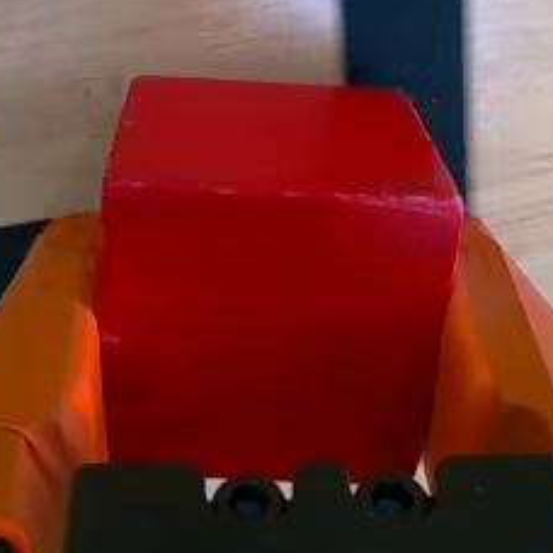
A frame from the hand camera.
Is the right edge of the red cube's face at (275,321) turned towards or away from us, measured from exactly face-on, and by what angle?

4 degrees away from us

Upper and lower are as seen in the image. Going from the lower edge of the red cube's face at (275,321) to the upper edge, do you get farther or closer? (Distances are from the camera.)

Closer

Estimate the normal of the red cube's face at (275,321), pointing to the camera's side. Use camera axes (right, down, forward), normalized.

(0.07, 0.51, -0.86)

